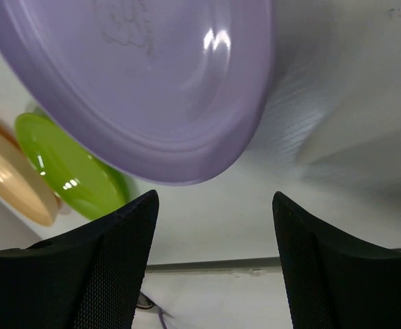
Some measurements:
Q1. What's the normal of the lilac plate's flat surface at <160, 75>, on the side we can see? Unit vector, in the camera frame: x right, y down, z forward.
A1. x=-0.53, y=0.56, z=-0.63

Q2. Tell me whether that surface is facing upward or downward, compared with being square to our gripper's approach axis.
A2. up

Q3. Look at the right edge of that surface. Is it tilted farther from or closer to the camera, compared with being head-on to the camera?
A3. closer

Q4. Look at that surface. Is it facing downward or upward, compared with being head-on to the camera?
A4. down

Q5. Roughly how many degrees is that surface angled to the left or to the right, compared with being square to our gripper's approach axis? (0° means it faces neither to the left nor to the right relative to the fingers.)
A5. 28 degrees left

